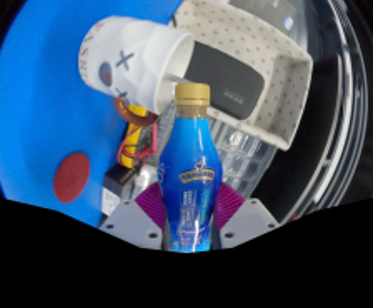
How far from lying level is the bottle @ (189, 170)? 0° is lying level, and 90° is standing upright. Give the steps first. Ends: upper (190, 83); lower (188, 252)
Axis, lower to upper (right, down, forward): [0.01, -0.99, -0.17]
Up: [0.91, 0.40, 0.04]
Result: 23°
